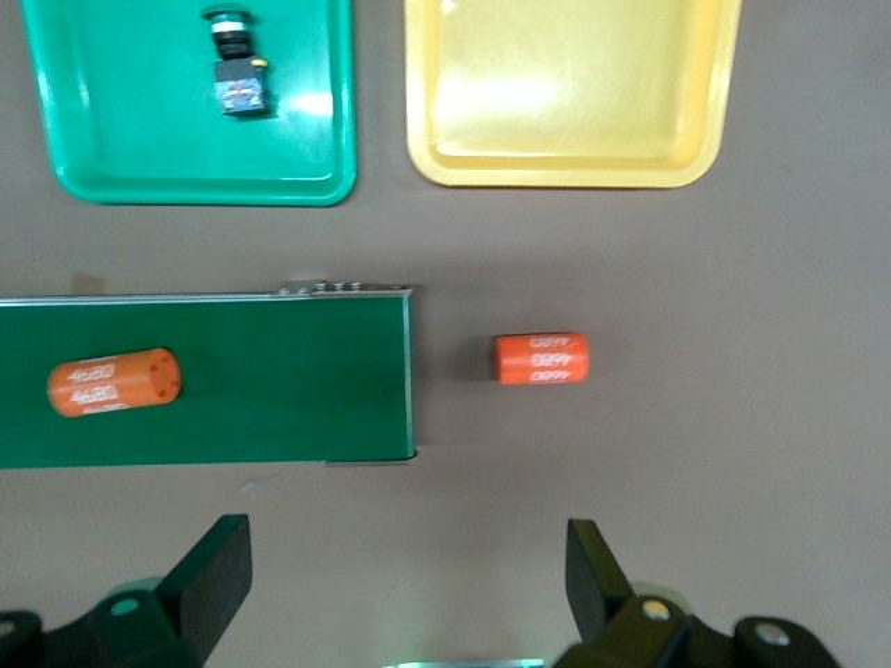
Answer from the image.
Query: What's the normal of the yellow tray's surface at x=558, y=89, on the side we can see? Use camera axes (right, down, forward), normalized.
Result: (0.02, 0.29, -0.96)
